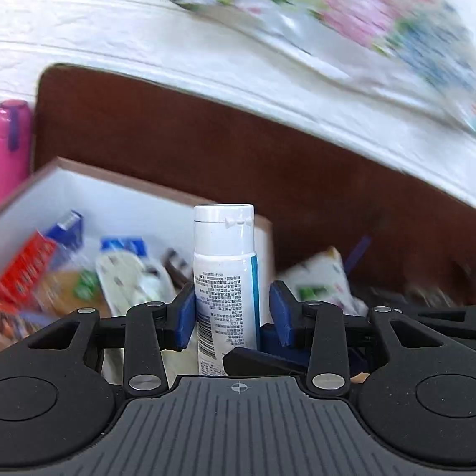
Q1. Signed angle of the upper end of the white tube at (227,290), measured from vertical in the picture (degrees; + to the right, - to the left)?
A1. 0

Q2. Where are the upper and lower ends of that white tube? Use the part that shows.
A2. (227,204) and (227,375)

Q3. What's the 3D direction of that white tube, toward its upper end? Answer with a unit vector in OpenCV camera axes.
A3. (0.00, -1.00, -0.05)

